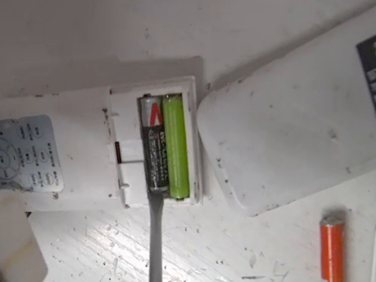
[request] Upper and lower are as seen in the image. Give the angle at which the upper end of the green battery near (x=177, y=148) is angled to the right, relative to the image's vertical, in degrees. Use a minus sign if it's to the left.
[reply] -4
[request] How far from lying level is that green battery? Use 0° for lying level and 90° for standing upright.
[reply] 2°
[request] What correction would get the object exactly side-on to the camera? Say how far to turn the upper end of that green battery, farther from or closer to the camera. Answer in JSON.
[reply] {"turn": "farther", "degrees": 7}
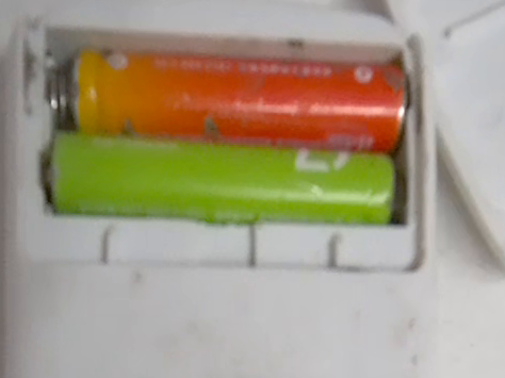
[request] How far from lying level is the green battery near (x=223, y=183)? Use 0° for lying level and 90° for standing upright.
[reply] 6°
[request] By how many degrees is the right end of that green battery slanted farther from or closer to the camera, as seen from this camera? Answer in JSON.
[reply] {"direction": "farther", "degrees": 2}
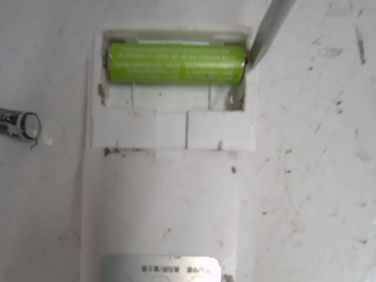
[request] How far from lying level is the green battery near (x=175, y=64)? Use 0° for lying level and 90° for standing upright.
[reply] 10°
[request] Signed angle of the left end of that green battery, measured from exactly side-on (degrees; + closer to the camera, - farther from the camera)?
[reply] -4
